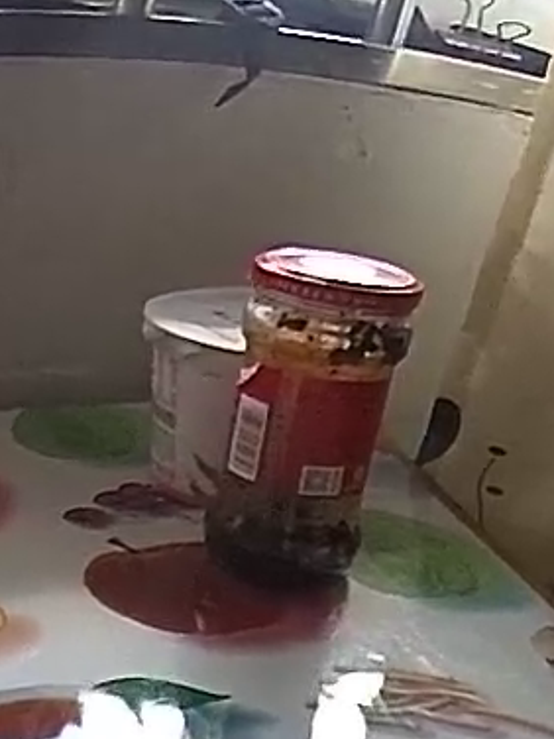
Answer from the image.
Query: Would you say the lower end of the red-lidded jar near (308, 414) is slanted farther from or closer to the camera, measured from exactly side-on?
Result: Farther
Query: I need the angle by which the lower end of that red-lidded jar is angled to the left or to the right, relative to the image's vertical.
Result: 13 degrees left
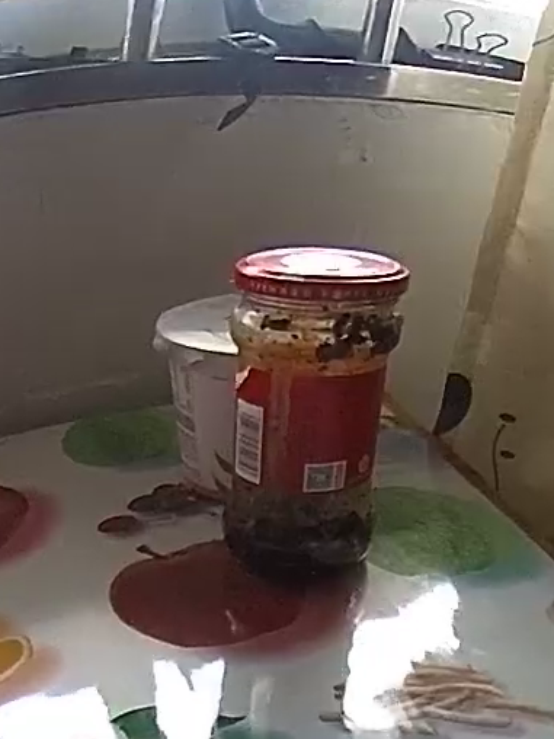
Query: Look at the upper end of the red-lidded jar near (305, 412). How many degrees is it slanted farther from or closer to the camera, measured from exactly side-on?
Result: 21 degrees closer
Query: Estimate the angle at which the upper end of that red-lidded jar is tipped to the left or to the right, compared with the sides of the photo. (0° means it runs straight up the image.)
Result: 3 degrees right
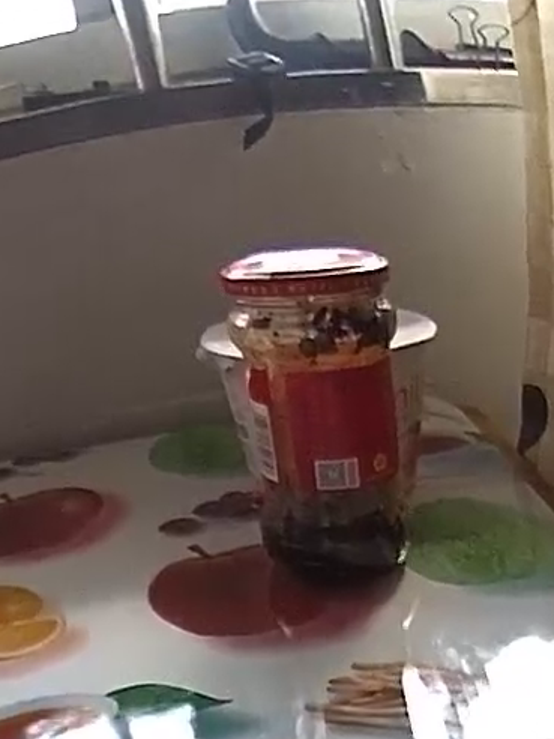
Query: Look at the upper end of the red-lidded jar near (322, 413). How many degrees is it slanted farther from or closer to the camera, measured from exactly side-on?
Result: 18 degrees closer
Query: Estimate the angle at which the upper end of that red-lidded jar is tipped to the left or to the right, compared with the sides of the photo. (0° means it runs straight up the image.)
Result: 6 degrees left
